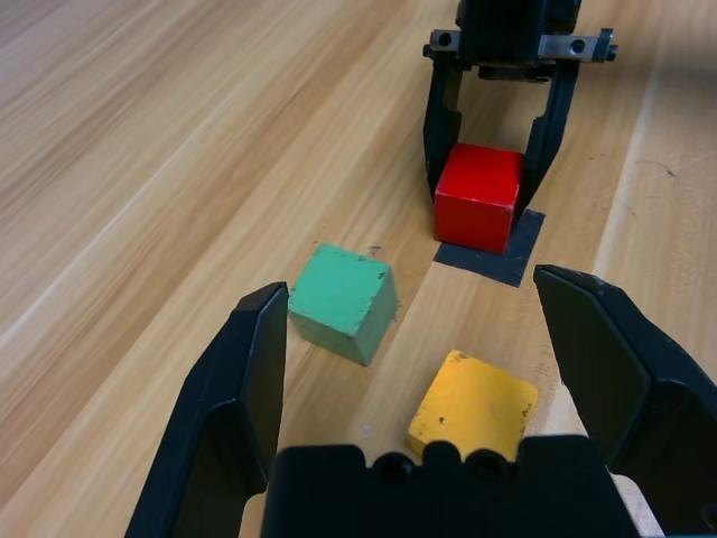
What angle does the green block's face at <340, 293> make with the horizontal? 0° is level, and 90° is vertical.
1 deg
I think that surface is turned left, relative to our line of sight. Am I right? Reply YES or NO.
YES
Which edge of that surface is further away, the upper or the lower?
upper
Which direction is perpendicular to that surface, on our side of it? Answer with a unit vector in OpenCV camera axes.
[-0.17, -0.51, -0.84]
